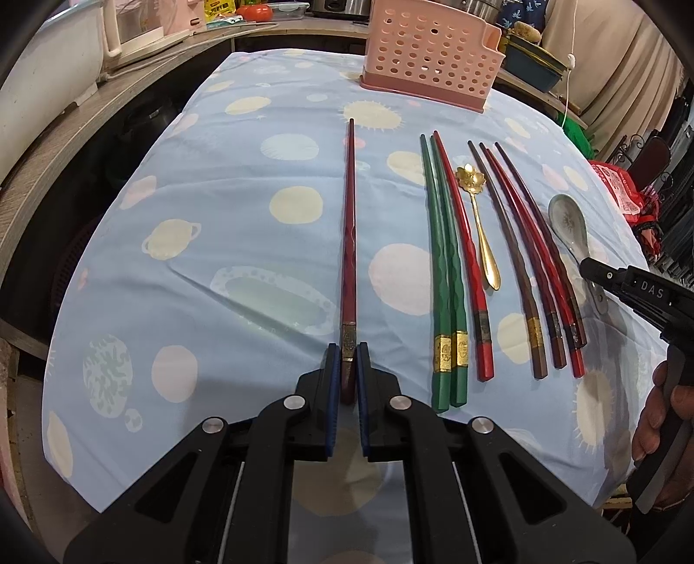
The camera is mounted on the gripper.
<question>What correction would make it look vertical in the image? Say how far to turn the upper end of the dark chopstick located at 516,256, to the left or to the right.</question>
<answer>turn it right by 17 deg</answer>
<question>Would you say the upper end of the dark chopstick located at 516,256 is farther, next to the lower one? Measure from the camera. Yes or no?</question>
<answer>yes</answer>
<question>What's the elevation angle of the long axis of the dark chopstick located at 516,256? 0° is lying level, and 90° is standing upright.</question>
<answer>0 deg</answer>
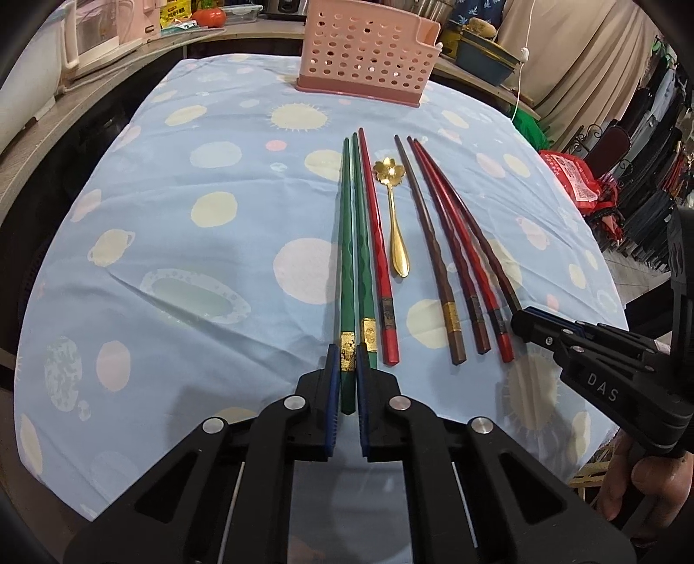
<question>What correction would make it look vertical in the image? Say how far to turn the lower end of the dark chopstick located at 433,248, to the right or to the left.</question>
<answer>turn it left by 16 deg</answer>
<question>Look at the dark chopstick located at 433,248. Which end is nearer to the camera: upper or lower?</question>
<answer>lower</answer>
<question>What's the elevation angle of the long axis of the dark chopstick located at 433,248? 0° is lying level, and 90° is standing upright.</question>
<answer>0 deg</answer>
